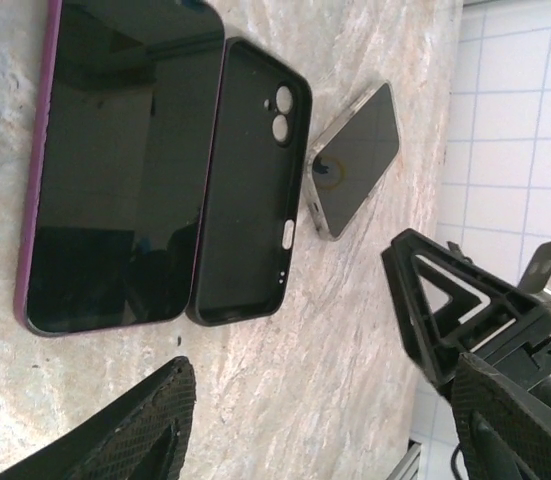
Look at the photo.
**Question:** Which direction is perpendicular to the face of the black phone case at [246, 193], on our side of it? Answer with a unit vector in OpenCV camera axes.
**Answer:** x=0.79, y=0.11, z=-0.60

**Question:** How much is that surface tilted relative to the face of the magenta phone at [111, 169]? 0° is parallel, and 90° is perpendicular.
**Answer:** 2 degrees.

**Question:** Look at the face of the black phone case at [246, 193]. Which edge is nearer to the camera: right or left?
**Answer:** Left.

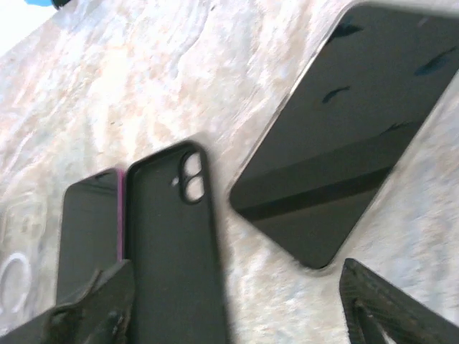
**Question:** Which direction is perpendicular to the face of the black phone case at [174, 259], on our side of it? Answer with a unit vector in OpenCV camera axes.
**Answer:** x=-0.45, y=-0.29, z=-0.84

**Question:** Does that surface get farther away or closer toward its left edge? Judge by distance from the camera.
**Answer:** Farther away.

